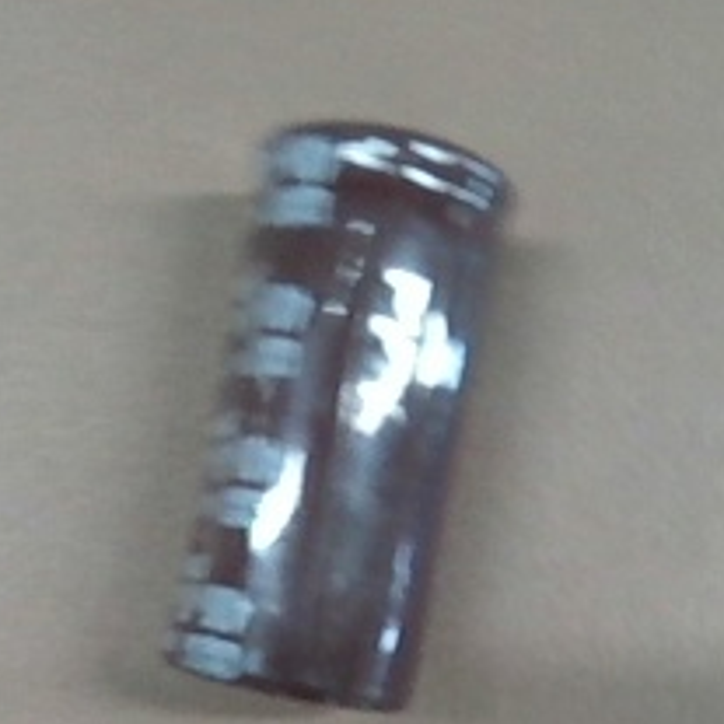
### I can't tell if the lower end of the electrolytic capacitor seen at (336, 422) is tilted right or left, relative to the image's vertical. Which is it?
left

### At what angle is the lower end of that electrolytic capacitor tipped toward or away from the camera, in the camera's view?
9 degrees toward

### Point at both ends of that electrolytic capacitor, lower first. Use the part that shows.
(292, 696) and (384, 127)

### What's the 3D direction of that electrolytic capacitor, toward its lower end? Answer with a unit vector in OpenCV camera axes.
x=-0.16, y=0.97, z=-0.19

